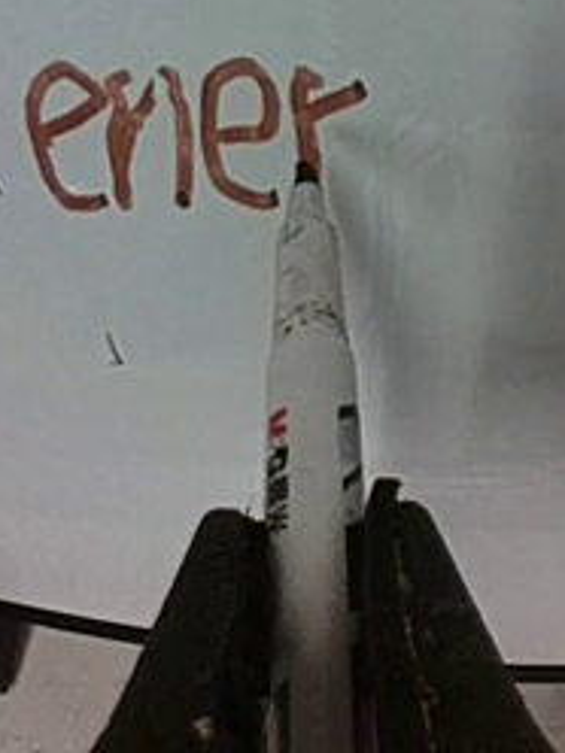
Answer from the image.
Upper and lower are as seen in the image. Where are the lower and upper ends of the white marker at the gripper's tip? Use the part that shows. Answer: (312, 751) and (310, 165)
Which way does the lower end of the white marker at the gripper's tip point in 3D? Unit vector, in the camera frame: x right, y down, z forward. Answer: (-0.02, 0.65, -0.76)
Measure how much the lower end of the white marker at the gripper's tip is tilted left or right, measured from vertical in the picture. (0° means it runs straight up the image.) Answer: 0 degrees
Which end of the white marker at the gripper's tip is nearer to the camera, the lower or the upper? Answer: lower
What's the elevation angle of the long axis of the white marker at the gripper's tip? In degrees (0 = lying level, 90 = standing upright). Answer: 27 degrees
